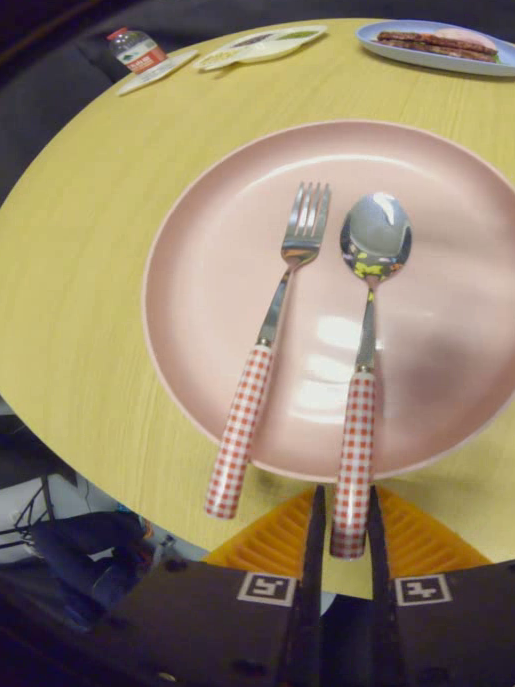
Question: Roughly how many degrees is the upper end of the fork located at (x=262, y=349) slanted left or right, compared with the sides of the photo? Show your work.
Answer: Ends: upper (x=326, y=185); lower (x=222, y=518)
Result: 17 deg right

